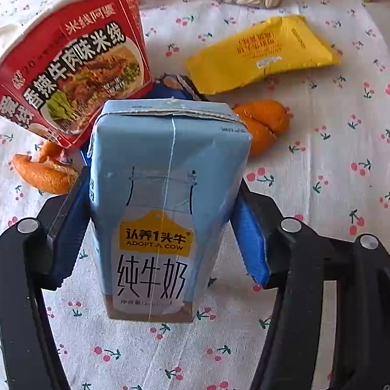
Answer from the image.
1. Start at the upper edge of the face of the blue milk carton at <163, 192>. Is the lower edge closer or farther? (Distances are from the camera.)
farther
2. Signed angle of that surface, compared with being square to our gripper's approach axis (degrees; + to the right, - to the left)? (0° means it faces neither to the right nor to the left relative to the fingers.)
1
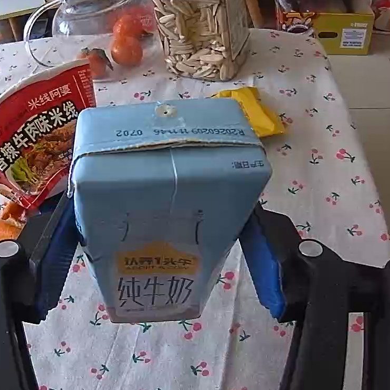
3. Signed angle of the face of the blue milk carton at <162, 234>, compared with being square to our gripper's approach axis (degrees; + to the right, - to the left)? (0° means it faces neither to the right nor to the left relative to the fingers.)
4
